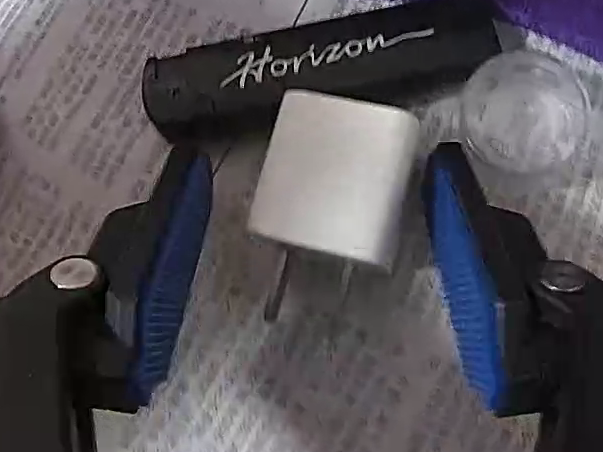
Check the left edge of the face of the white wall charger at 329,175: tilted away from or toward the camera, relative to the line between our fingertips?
Away.
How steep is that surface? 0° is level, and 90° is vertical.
4 degrees.
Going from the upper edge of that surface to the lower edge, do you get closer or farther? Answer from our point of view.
Closer.
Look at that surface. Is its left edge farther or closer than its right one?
Farther.
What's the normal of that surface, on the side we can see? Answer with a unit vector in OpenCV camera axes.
(-0.20, -0.07, -0.98)
